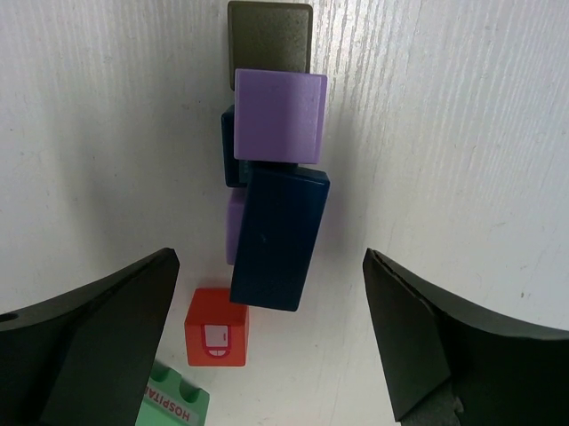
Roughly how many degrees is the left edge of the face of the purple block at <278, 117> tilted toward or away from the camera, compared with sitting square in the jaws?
Away from the camera by 1 degree.
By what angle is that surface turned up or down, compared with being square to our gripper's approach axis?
Up by 30 degrees.
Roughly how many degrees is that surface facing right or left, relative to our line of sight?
Left by 2 degrees.
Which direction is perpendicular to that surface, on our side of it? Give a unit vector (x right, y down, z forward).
[-0.01, 0.34, -0.94]
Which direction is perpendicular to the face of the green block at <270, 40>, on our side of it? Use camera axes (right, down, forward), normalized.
[0.01, 0.32, -0.95]
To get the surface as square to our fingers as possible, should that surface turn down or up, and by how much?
Turn it down by 31 degrees.
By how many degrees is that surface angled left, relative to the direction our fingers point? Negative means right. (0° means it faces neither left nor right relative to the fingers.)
-1
